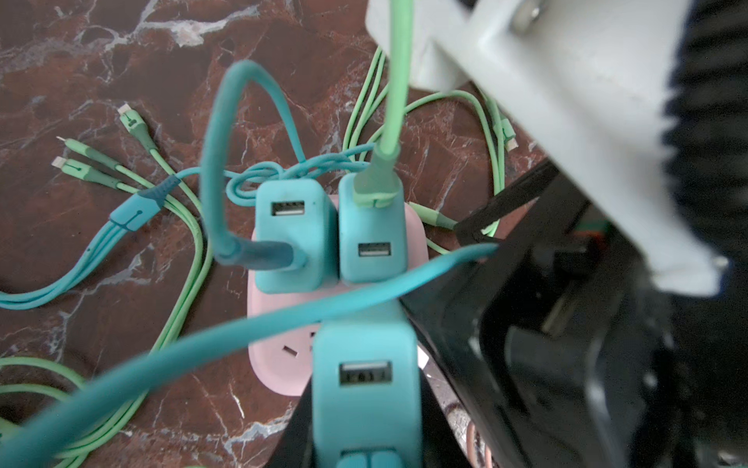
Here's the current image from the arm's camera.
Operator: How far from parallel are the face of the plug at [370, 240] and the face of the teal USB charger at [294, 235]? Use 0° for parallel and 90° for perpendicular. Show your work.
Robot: Normal (right, down, forward): [0.10, -0.13, -0.99]
Other normal: [0.03, -0.15, -0.99]
Result: 4°
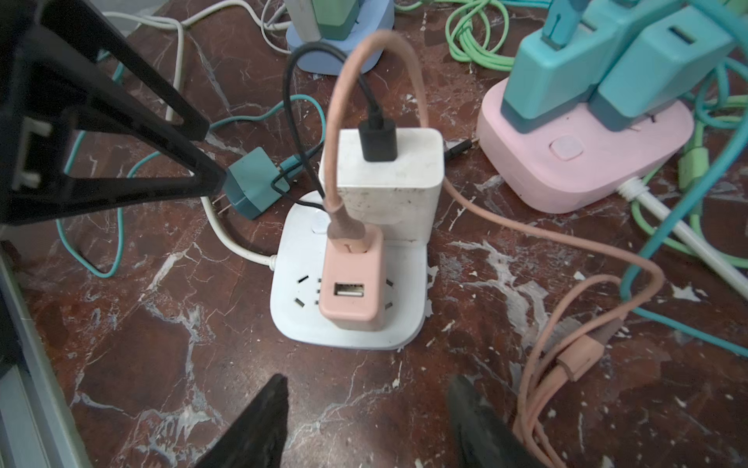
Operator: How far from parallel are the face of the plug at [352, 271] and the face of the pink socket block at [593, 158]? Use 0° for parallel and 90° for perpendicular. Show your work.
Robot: Normal (right, down, forward): [-0.06, -0.38, -0.92]
Other normal: [-0.18, -0.36, -0.92]
Result: 7°
